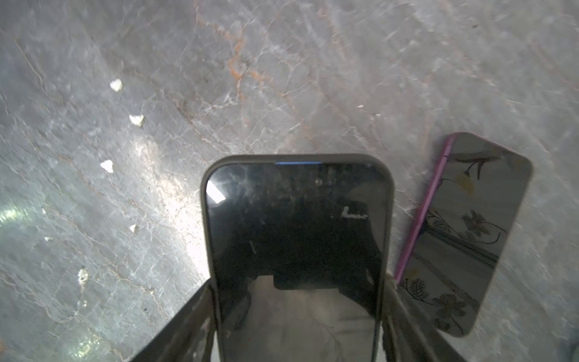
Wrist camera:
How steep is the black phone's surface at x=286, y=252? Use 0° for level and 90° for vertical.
11°
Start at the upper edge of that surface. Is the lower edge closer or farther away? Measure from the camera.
farther away
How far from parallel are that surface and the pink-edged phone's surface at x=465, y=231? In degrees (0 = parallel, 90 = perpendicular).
10°
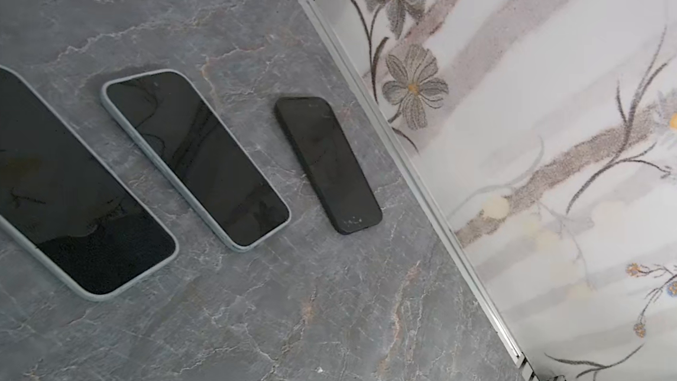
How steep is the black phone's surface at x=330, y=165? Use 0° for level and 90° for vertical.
2°
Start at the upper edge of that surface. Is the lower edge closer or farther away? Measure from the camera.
closer
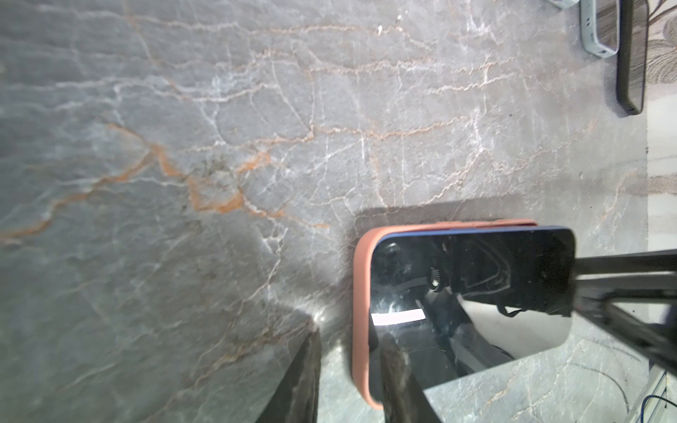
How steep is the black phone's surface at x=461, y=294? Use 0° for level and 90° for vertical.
9°
